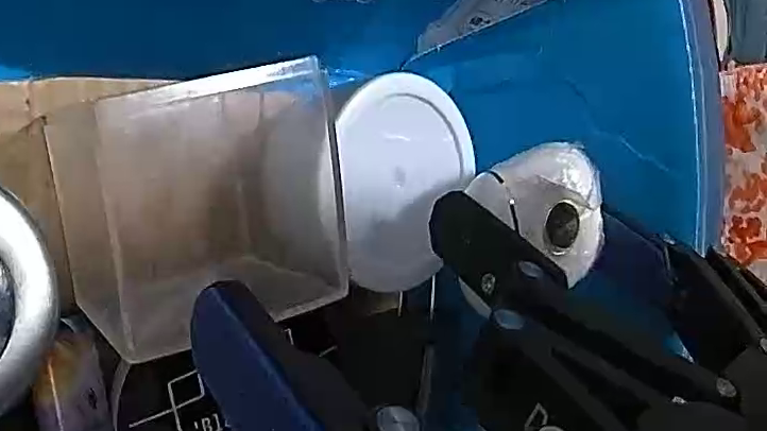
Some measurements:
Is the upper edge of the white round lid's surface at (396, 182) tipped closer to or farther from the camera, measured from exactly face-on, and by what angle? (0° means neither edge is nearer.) Closer by 1°
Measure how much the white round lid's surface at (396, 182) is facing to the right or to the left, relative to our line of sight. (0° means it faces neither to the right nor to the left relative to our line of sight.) Right by 40°
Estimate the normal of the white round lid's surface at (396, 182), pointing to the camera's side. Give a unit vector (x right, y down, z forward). x=0.62, y=0.07, z=-0.78
